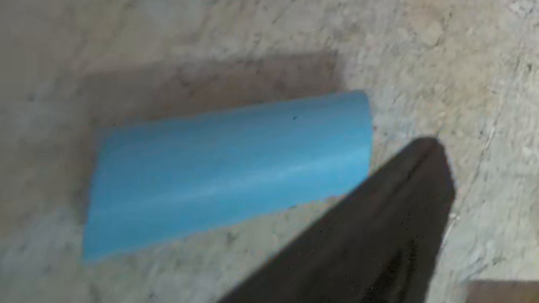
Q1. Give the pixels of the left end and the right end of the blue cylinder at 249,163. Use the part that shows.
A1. 89,201 and 372,134

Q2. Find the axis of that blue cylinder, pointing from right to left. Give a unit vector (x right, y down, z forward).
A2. [-0.98, 0.09, -0.15]

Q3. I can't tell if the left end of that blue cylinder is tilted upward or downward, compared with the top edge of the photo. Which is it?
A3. down

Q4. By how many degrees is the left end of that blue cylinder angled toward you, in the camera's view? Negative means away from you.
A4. 8

